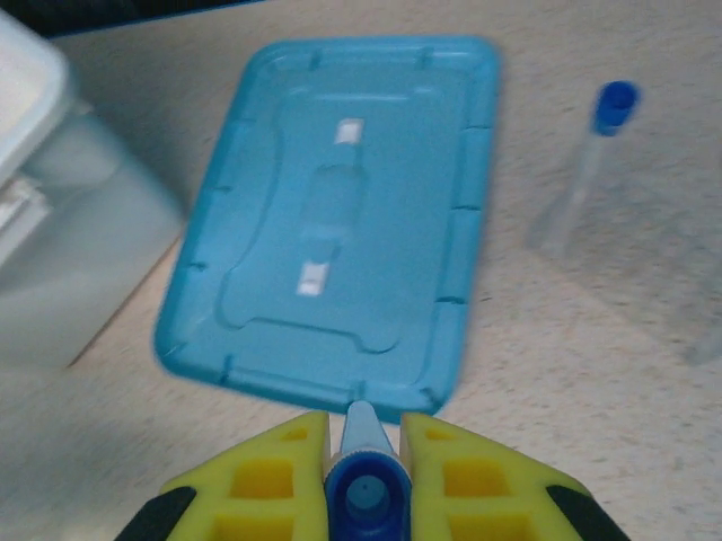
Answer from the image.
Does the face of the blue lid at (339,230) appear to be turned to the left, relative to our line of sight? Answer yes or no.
Yes
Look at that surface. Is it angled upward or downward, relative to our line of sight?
Up
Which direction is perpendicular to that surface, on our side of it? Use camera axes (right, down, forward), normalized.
(-0.23, -0.33, -0.92)
